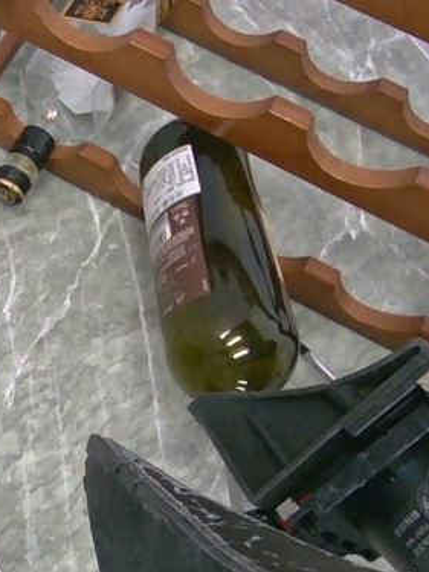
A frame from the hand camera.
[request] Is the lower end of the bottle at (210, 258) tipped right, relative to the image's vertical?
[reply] yes
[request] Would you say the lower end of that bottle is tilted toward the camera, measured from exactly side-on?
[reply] yes
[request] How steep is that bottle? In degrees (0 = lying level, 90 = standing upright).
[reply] 10 degrees
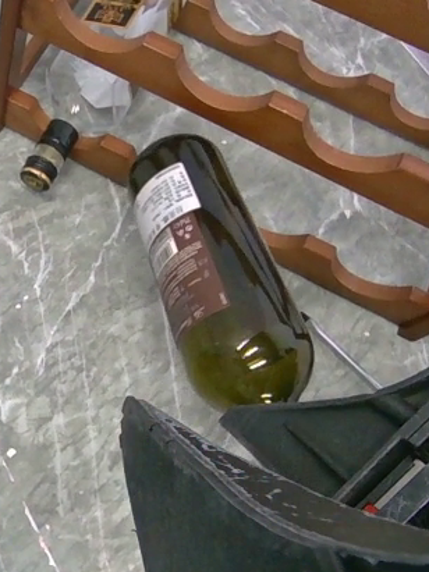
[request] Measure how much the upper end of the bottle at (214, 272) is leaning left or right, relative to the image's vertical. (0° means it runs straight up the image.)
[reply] 23 degrees left
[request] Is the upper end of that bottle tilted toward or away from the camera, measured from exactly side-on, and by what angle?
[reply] 34 degrees away
